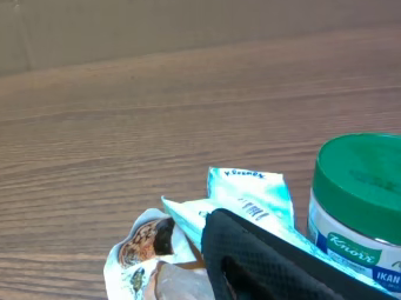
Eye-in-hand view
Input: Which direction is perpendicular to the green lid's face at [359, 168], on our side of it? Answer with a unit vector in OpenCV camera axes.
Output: [-0.03, -0.78, -0.62]
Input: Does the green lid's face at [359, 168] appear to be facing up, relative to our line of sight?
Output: Yes
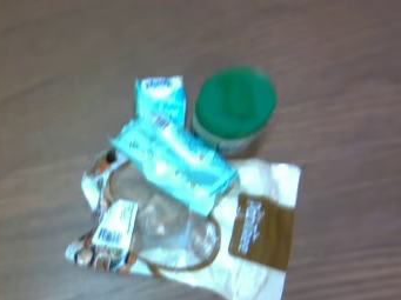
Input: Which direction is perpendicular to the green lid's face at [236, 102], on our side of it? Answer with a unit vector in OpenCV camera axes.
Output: [0.04, -0.32, -0.95]
